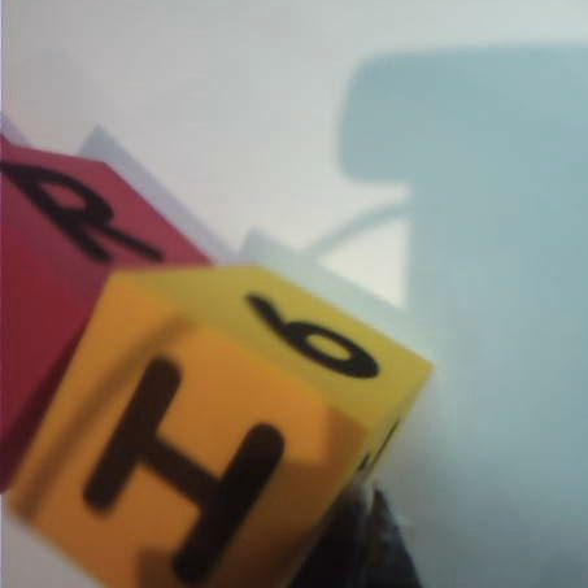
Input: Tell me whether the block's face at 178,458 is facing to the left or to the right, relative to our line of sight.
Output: Left.
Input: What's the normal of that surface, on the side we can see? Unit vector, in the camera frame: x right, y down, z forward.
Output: x=-0.32, y=-0.01, z=-0.95
